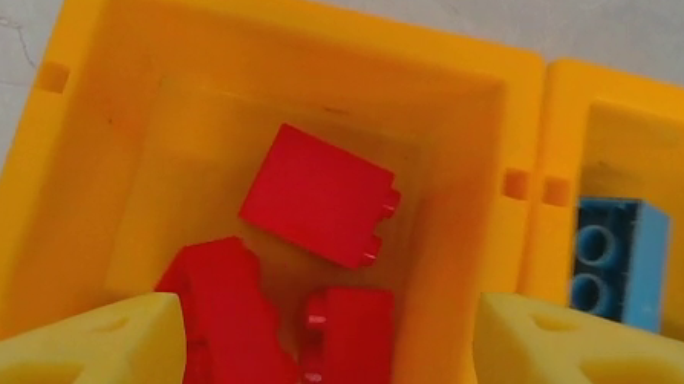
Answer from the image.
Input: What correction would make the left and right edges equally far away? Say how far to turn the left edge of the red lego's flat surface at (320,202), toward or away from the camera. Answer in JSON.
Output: {"turn": "away", "degrees": 4}
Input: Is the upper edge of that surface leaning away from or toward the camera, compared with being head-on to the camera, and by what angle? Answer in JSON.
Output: {"direction": "away", "degrees": 3}
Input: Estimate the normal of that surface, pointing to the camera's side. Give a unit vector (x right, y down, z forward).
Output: x=0.11, y=-0.06, z=-0.99
